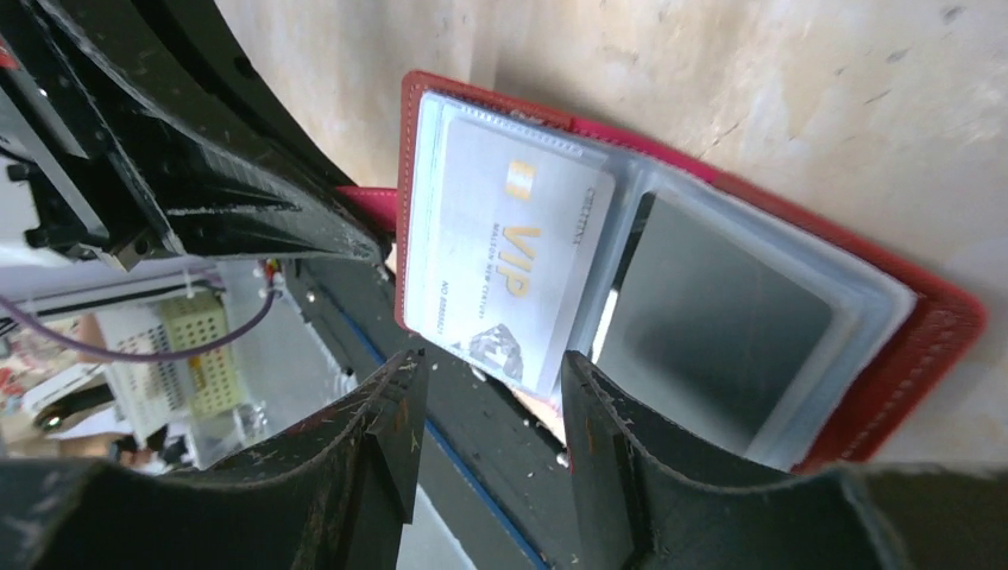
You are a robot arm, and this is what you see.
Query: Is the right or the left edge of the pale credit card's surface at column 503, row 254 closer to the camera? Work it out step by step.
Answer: Normal (right, down, forward): x=-0.54, y=0.39, z=-0.75
Result: right
